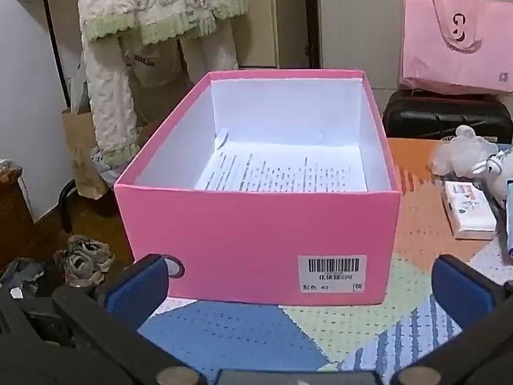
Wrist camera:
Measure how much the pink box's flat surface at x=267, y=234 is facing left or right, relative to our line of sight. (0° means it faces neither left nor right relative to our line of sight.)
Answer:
9 deg left
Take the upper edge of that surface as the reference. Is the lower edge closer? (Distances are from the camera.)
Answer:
no
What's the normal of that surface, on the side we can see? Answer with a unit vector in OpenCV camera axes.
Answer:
(-0.15, 0.55, -0.82)
